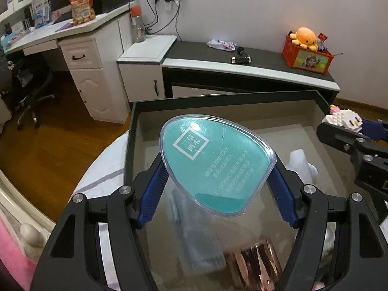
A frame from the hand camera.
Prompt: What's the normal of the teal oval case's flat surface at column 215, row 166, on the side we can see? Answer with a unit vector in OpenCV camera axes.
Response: (0.00, -0.40, -0.92)

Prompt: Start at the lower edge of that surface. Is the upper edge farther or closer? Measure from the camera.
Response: farther

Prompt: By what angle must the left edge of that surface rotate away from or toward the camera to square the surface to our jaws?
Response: turn it away from the camera by 5 degrees

